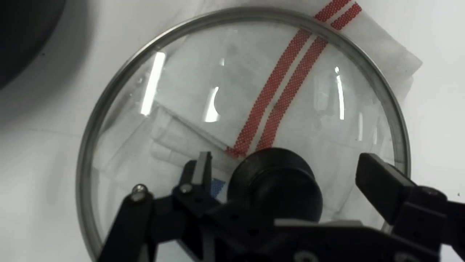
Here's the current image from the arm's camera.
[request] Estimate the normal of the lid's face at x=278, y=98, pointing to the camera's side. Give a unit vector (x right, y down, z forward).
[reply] (0.25, -0.07, -0.97)
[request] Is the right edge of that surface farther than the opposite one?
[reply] Yes
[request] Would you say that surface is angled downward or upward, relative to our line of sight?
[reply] Upward
